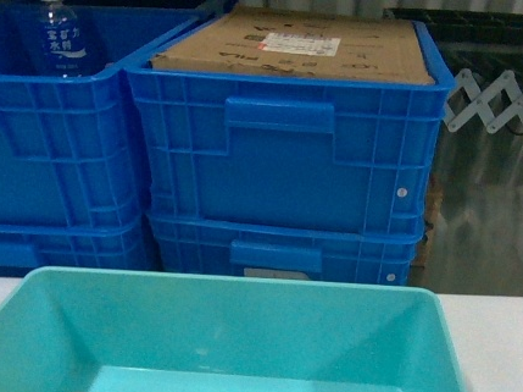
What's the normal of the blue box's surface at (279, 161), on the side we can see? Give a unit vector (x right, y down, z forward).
(-0.16, 0.44, -0.88)

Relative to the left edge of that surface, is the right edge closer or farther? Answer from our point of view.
Closer.

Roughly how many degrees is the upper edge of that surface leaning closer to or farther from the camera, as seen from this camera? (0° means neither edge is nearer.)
22 degrees closer to the camera.

